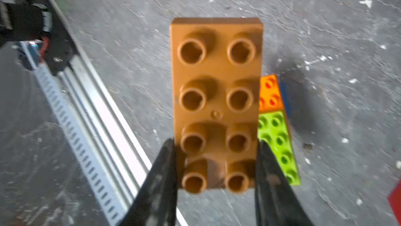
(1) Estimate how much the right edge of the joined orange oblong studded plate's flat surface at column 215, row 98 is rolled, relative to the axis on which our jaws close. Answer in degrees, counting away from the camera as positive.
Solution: 4
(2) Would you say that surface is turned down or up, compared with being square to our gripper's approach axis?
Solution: Up
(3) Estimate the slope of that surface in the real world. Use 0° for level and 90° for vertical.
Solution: 29 degrees
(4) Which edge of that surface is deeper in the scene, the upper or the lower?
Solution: Lower
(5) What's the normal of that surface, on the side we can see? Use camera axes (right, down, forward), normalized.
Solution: x=-0.01, y=0.53, z=-0.85
